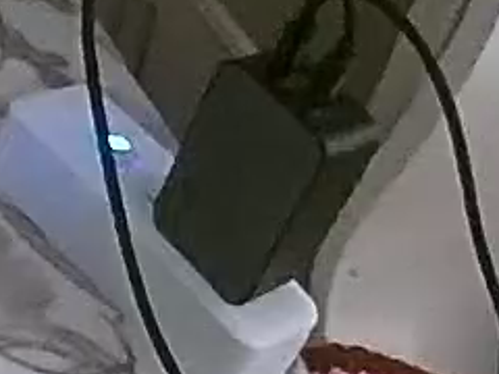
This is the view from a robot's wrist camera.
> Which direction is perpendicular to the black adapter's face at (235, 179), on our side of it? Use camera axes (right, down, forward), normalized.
x=-0.53, y=0.25, z=-0.81
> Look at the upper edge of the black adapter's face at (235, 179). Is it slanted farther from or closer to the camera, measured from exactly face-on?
closer to the camera
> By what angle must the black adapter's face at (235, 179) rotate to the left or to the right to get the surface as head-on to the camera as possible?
turn it 34° to the right
